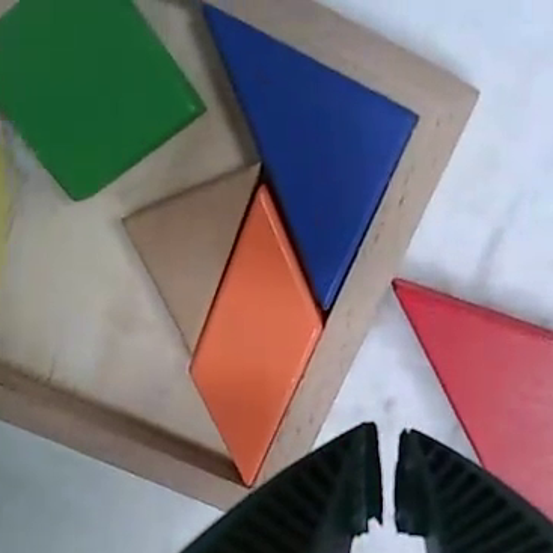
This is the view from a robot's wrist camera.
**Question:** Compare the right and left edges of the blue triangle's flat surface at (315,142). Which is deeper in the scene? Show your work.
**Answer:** Normal (right, down, forward): (-0.21, 0.21, -0.96)
Result: Left.

